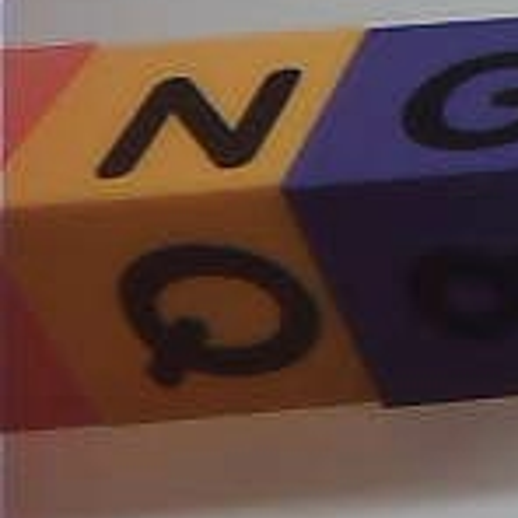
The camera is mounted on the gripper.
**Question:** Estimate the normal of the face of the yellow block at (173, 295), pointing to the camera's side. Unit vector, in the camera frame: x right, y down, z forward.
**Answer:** x=-0.30, y=0.62, z=-0.72

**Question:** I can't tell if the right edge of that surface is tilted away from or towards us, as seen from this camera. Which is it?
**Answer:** Towards.

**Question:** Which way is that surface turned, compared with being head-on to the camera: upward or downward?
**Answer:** Down.

